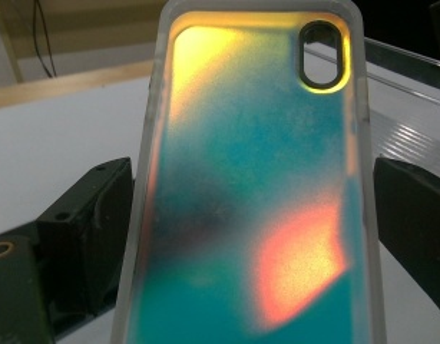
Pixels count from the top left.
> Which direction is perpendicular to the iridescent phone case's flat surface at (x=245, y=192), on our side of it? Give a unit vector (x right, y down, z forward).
[-0.03, -0.29, -0.96]
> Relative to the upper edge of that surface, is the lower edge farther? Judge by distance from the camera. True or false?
false
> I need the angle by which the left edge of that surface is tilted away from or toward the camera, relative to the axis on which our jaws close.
2 degrees away from the camera
